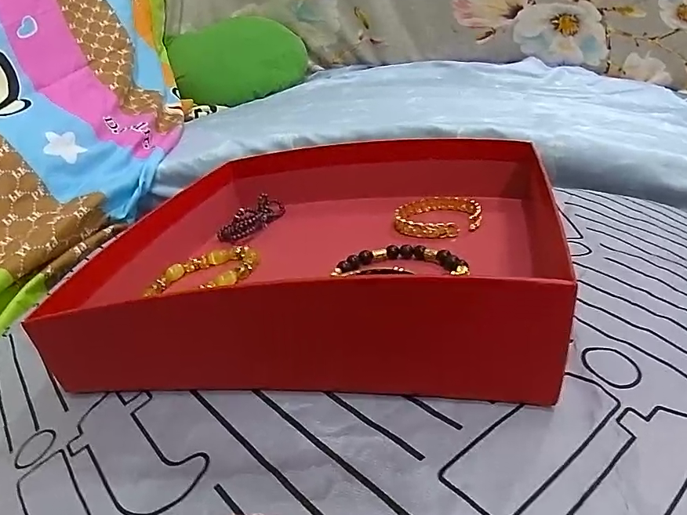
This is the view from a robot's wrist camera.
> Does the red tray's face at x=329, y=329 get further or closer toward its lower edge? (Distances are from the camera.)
Further.
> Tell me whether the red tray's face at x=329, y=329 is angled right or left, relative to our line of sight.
Left.
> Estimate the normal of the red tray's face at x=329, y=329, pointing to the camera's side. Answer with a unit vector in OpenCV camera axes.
x=-0.25, y=0.47, z=-0.85
